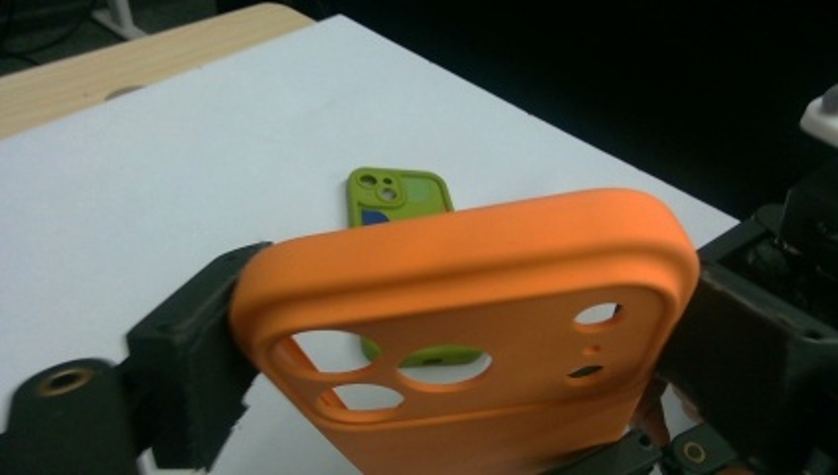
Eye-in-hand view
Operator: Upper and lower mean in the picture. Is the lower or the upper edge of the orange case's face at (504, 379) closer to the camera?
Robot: The upper edge
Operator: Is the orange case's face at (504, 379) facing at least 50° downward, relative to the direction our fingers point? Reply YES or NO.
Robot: NO
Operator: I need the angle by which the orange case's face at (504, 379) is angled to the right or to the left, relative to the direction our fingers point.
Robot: To the right by 2°
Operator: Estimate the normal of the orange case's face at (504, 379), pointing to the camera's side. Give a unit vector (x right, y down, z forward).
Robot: x=0.03, y=0.70, z=-0.71
